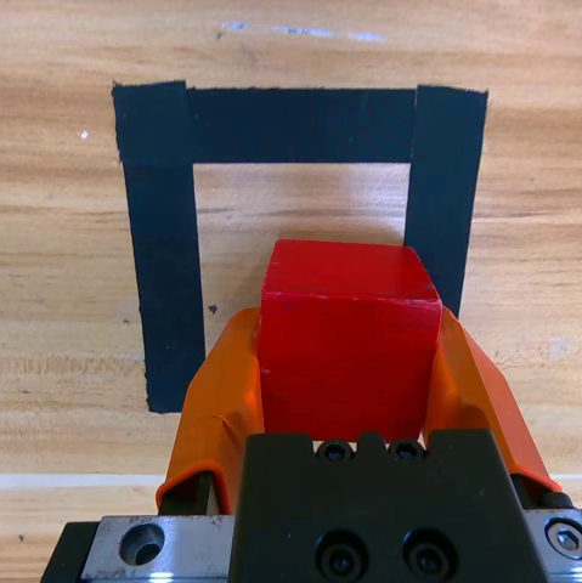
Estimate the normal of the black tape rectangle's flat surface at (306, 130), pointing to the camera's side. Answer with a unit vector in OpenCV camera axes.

[-0.02, 0.33, -0.94]

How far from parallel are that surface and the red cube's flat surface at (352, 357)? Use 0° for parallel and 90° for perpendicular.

5°

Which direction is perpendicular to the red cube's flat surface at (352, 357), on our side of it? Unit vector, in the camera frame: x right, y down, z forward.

[-0.04, 0.42, -0.91]

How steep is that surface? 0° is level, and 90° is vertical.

5°

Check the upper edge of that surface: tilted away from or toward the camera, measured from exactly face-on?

toward the camera

